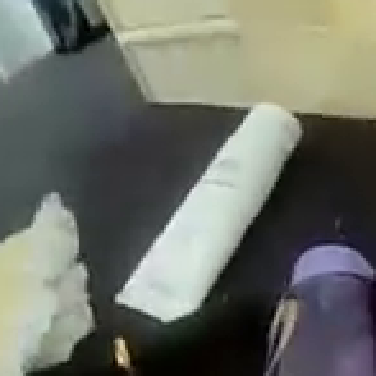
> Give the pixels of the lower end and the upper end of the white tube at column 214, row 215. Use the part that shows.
column 144, row 320 and column 287, row 111
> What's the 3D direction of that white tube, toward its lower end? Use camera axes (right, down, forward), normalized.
[-0.56, 0.76, -0.33]
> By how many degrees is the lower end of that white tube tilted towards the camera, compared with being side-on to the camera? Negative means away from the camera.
20
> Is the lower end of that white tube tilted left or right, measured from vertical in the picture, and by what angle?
left by 34°
